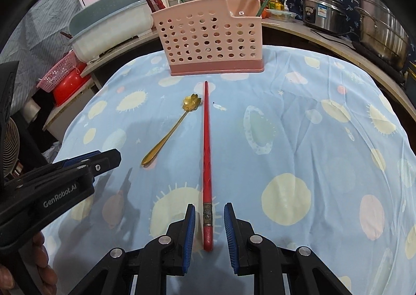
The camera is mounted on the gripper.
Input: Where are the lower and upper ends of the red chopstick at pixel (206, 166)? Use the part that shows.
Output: (208, 251) and (206, 81)
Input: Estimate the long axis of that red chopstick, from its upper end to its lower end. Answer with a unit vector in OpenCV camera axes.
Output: (0.01, 0.78, -0.63)
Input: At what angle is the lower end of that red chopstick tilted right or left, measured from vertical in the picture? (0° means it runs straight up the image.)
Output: 1 deg right
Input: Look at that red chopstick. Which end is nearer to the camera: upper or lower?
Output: Lower
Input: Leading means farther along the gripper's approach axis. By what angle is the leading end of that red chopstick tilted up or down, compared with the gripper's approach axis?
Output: 44 deg up
